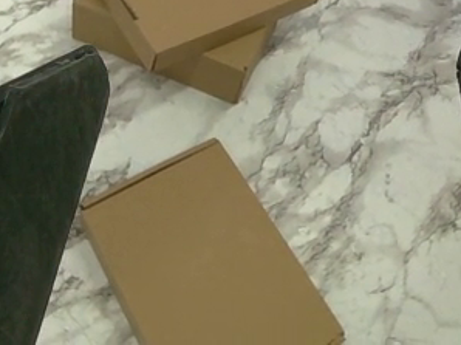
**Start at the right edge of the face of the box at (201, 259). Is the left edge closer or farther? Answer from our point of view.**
closer

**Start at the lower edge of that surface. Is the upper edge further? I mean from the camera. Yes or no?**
yes

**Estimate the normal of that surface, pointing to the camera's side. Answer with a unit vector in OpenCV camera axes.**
[0.19, -0.42, -0.89]

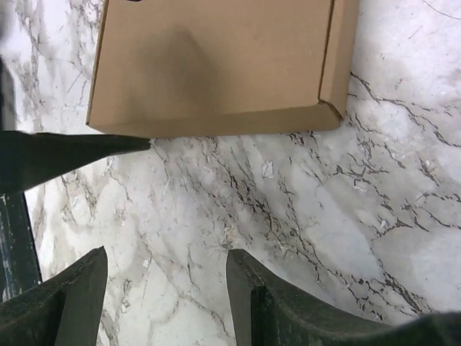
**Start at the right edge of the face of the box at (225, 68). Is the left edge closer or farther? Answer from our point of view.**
farther

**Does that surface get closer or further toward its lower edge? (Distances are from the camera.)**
closer

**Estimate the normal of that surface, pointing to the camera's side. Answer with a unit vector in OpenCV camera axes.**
[-0.52, -0.18, -0.84]

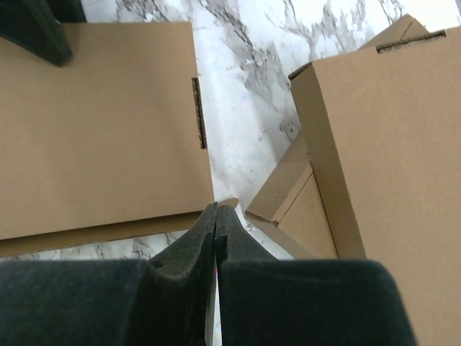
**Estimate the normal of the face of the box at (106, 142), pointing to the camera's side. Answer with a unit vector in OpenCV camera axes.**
[0.21, -0.05, -0.98]

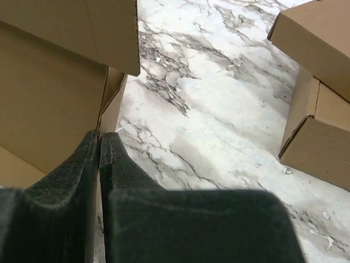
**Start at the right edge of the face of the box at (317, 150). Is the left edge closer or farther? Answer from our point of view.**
farther

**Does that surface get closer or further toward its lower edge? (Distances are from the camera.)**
further

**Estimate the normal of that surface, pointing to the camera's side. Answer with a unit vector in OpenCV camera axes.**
[-0.43, 0.67, -0.61]

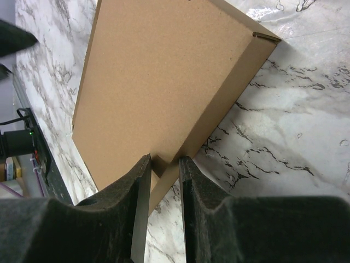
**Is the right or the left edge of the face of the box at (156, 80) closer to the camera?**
the right edge

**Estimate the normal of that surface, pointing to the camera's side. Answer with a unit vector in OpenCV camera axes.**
[-0.69, 0.15, -0.70]

